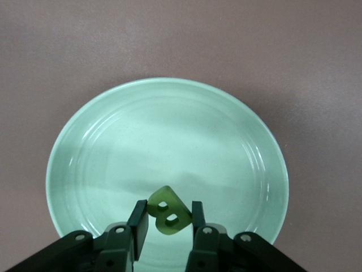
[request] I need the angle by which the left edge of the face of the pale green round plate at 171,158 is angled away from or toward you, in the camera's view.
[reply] 4° away.
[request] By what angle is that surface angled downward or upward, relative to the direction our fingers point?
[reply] 10° down.
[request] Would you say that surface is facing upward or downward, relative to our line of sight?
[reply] Down.
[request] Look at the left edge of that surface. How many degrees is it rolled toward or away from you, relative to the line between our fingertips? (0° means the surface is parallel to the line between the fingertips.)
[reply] 1° away.
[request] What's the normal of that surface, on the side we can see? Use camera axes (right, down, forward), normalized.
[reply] [-0.02, 0.25, -0.97]
